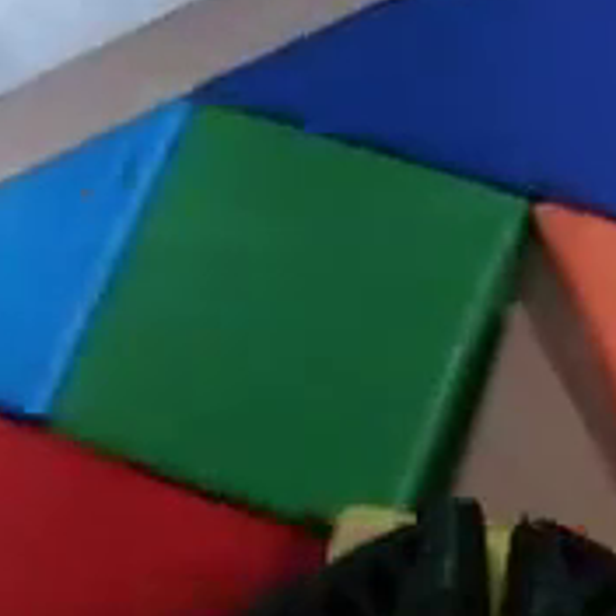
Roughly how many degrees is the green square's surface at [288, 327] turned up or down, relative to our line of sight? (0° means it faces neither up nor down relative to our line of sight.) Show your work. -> Normal (right, down, forward): [-0.31, -0.33, -0.89]
Result: up by 20 deg
